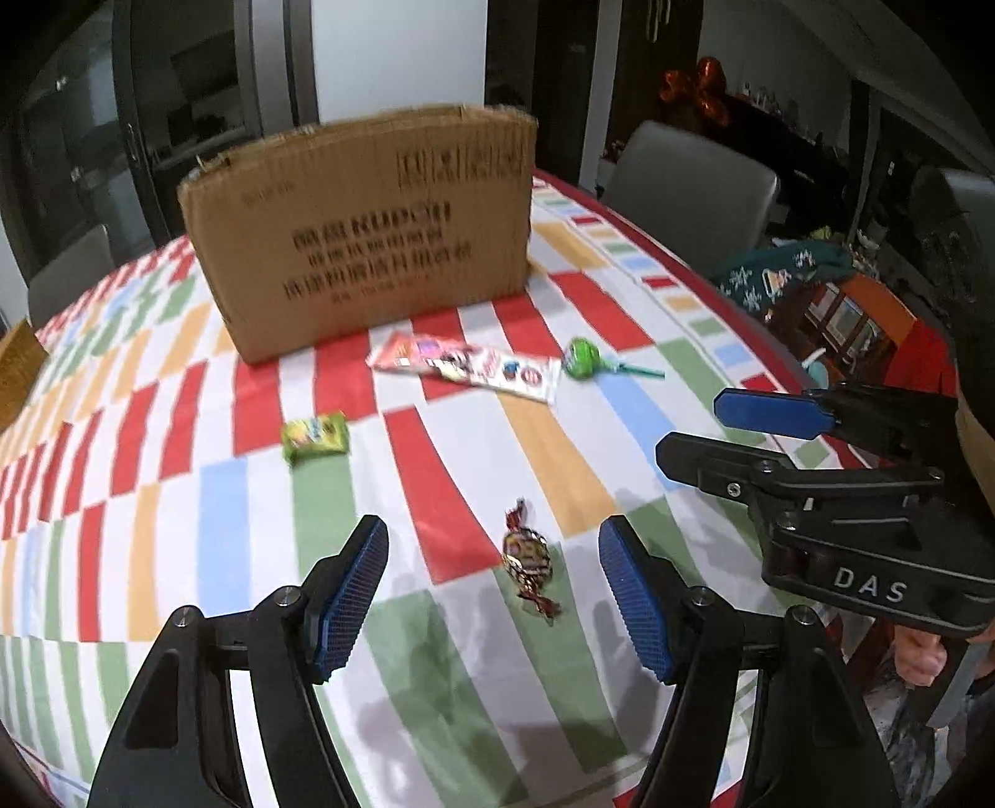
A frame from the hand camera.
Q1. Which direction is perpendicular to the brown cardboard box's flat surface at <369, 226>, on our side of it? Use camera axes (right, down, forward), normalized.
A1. [0.37, 0.73, -0.58]

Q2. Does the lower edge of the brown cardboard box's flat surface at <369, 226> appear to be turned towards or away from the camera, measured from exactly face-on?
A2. away from the camera

